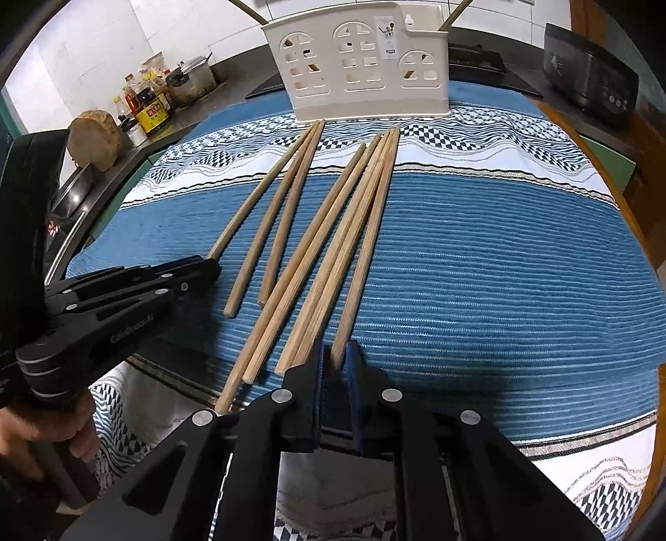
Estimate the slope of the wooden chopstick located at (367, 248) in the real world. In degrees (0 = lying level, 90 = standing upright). 0 degrees.
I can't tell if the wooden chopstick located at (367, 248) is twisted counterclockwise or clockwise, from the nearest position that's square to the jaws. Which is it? Clockwise.
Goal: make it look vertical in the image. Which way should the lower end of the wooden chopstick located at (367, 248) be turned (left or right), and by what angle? Turn it right by 15 degrees.
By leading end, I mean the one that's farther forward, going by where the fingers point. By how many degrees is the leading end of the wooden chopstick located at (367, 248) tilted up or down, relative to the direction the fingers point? Up by 49 degrees.
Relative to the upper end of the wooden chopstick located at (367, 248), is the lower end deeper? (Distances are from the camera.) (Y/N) N
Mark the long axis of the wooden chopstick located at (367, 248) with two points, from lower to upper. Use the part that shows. (333, 369) and (397, 128)
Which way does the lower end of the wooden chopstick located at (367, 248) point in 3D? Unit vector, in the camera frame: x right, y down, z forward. [-0.28, 0.84, -0.46]
